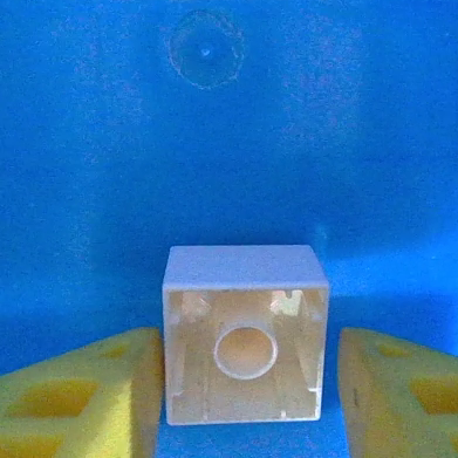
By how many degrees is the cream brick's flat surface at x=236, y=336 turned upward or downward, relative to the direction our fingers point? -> up by 12 degrees
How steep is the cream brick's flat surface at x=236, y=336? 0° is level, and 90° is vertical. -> 2 degrees
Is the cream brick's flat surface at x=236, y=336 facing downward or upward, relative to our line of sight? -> down
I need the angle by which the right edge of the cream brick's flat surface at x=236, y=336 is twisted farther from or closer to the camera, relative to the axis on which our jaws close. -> farther by 2 degrees
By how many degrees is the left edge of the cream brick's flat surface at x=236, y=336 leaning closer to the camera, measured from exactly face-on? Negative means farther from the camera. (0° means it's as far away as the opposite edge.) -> 1
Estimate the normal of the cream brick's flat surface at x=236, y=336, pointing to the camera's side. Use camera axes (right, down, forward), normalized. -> x=0.00, y=0.35, z=-0.94
